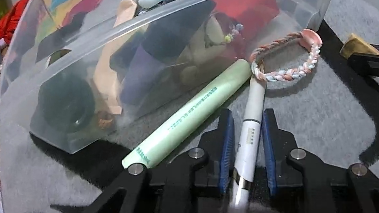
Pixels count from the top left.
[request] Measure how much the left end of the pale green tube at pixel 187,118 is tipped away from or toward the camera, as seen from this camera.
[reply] 13° toward
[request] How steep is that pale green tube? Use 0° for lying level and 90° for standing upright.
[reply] 0°
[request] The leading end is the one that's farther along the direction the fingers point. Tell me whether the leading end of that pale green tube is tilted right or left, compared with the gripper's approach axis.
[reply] Right
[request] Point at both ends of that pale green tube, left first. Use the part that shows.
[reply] 129,173 and 247,62
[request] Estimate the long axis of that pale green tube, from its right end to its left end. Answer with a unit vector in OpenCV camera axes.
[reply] (-0.72, 0.65, -0.24)
